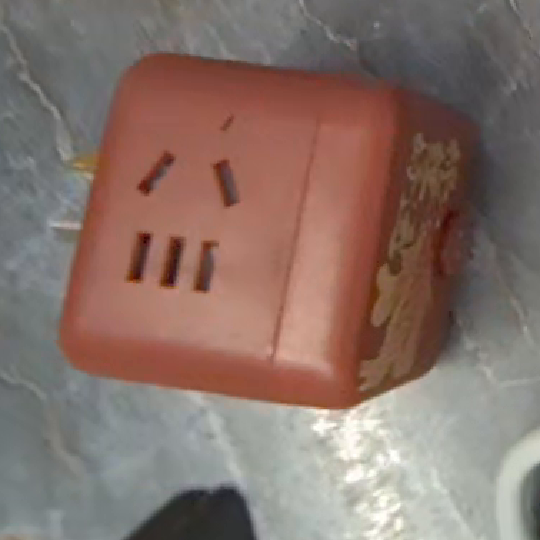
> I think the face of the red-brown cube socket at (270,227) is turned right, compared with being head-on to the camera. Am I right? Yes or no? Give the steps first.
Normal (right, down, forward): x=-0.44, y=0.02, z=-0.90
Result: No.
